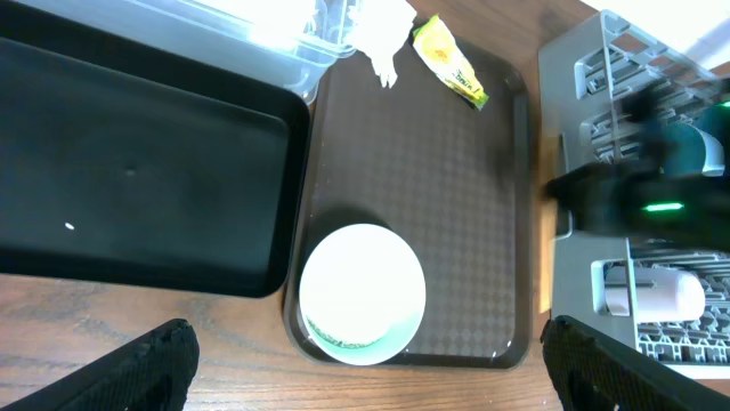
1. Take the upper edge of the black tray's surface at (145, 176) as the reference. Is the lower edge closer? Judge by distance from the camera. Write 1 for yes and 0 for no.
1
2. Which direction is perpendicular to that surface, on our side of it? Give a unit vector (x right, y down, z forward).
[0.42, -0.19, -0.89]
